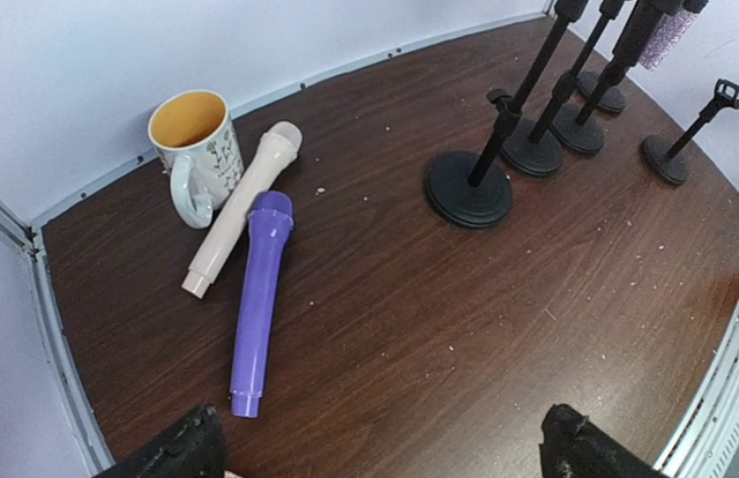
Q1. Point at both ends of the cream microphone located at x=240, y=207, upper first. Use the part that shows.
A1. x=293, y=124 and x=191, y=293

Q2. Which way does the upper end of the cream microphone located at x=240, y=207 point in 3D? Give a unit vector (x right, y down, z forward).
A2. [0.37, -0.83, 0.41]

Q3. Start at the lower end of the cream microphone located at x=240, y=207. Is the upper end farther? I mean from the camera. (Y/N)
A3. Y

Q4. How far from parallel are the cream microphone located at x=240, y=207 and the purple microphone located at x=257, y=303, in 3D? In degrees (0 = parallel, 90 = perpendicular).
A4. 19°

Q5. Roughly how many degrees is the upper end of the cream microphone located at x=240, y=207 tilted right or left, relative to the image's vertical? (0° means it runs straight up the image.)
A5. Right by 31°

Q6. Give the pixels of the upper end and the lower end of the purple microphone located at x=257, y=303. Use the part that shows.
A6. x=275, y=191 and x=244, y=417

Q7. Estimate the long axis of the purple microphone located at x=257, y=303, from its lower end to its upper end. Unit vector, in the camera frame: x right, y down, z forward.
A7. [0.05, -0.91, 0.41]

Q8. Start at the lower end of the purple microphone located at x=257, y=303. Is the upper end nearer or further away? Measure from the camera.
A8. Further away

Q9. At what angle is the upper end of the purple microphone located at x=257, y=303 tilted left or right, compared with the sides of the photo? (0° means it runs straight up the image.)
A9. Right by 8°

